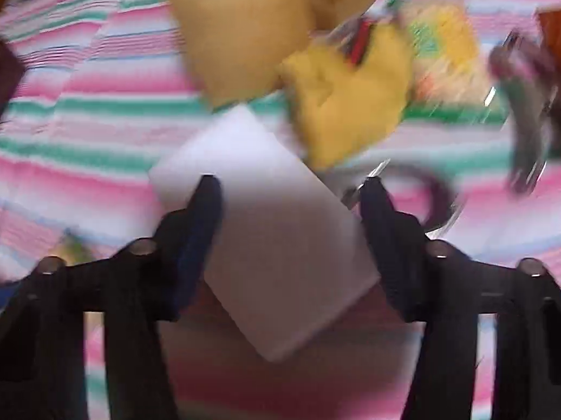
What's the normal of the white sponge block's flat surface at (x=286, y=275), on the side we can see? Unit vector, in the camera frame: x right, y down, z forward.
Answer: [-0.14, -0.11, -0.98]
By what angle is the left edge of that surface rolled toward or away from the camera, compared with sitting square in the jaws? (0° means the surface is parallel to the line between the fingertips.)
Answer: away by 7 degrees
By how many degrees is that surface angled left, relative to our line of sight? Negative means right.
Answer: 7
